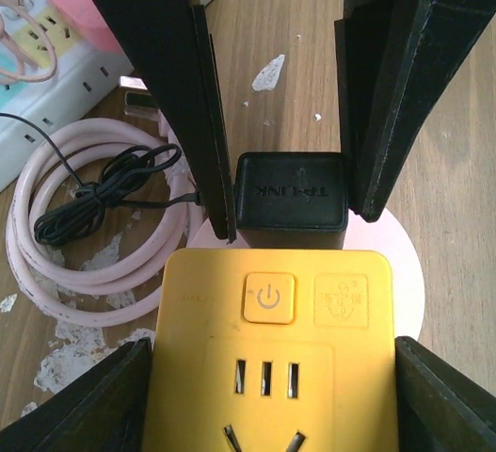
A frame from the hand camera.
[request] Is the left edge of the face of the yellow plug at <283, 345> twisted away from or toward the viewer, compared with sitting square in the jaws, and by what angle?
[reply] 7° away from the viewer.
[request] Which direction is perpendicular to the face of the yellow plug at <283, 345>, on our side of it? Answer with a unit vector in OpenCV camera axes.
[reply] [-0.19, -0.31, -0.93]
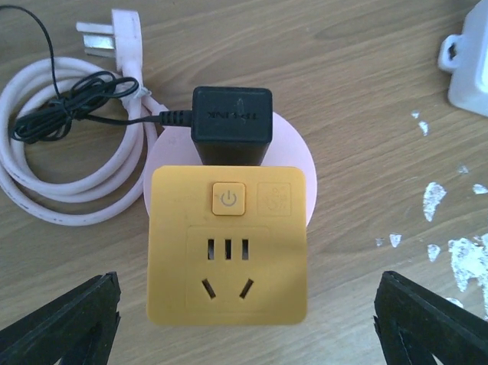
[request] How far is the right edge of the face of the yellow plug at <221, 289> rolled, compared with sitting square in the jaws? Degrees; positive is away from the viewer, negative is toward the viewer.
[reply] 4
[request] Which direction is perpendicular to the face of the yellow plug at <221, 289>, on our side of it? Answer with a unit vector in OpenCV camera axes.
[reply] [0.05, -0.13, -0.99]
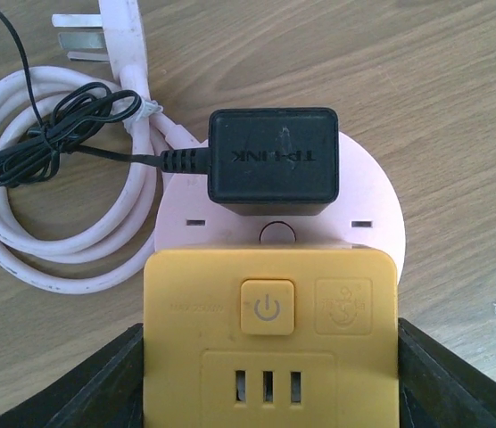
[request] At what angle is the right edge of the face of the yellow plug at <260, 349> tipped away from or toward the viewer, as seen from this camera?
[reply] 4° toward the viewer.
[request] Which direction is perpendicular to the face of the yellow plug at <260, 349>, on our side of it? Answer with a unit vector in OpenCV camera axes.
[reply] [-0.10, -0.07, -0.99]
